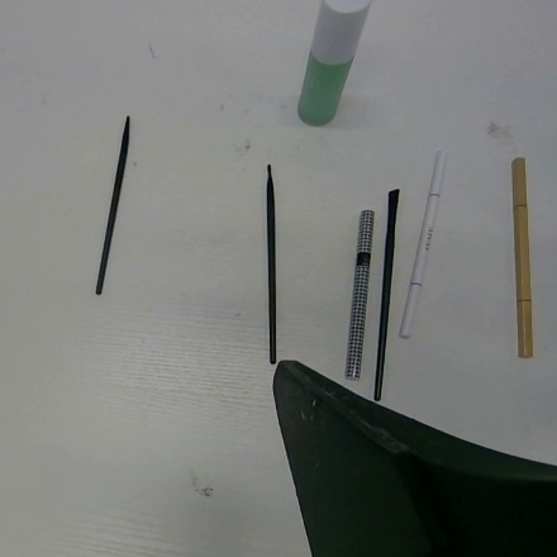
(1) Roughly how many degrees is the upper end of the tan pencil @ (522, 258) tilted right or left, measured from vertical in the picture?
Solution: left by 2 degrees
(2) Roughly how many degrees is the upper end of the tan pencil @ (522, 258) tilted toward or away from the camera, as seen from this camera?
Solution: away by 23 degrees
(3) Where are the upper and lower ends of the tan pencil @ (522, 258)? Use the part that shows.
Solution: (519, 158) and (525, 357)
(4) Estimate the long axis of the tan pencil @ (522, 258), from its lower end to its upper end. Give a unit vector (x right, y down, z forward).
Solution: x=0.08, y=-0.93, z=0.35
